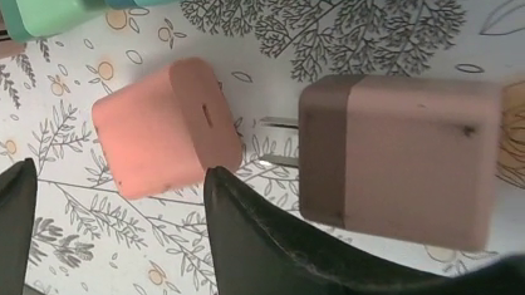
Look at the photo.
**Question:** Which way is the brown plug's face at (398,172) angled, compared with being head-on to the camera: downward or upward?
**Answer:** Down

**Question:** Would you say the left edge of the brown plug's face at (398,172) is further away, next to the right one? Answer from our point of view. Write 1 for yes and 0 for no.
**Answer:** 1

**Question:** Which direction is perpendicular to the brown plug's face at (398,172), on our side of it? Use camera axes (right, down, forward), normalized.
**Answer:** (-0.38, 0.29, -0.88)

